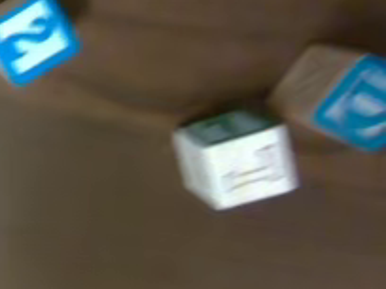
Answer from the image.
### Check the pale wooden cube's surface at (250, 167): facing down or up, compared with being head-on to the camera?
Down

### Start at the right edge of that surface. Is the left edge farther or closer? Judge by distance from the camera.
Closer

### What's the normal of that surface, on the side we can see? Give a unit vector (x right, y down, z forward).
[0.37, 0.33, -0.87]

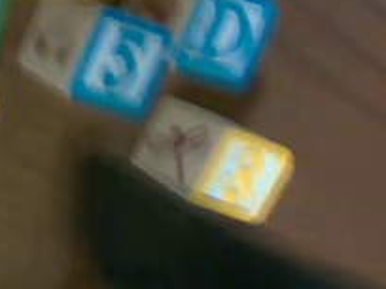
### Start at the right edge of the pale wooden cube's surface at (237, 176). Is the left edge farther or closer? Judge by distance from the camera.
Closer

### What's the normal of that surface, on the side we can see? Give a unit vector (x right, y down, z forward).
[0.59, 0.41, -0.69]

